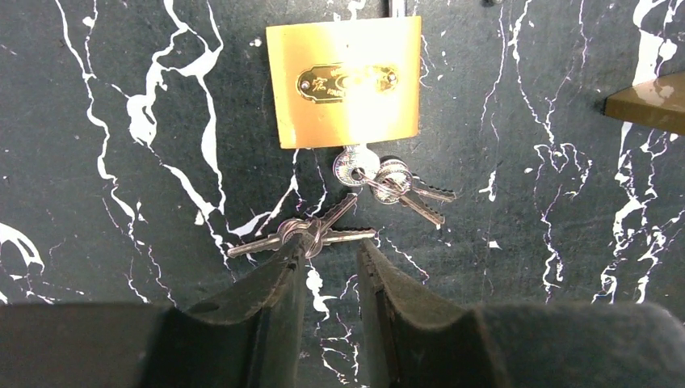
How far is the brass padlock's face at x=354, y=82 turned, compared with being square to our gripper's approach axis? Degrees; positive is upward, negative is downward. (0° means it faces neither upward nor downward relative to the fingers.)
26

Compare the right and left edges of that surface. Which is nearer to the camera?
The left edge.

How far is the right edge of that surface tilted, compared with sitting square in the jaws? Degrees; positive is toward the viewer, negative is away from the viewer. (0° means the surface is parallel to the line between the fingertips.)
-7

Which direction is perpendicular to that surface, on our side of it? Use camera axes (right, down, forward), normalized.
[0.14, 0.40, -0.91]

